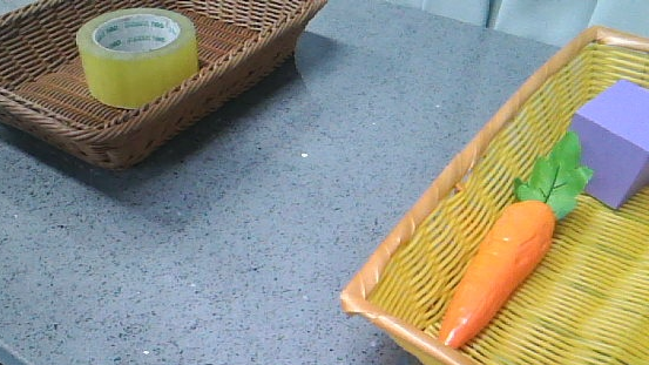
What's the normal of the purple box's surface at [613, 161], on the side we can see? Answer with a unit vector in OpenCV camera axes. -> [-0.72, 0.50, -0.48]
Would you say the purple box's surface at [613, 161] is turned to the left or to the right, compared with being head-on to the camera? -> Left
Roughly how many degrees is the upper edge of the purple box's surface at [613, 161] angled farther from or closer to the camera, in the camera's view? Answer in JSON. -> {"direction": "closer", "degrees": 32}
